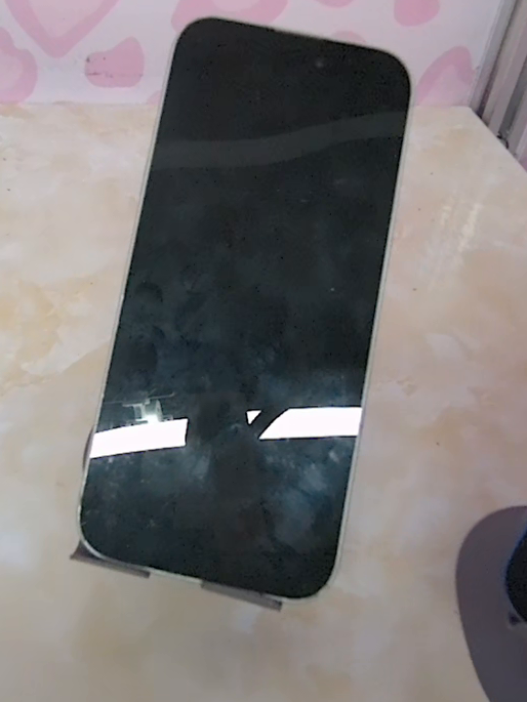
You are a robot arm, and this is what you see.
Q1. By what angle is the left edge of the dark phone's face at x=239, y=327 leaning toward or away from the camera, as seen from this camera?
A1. 1 deg toward the camera

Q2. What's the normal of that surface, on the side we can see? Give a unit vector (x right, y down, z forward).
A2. (0.06, -0.08, -1.00)

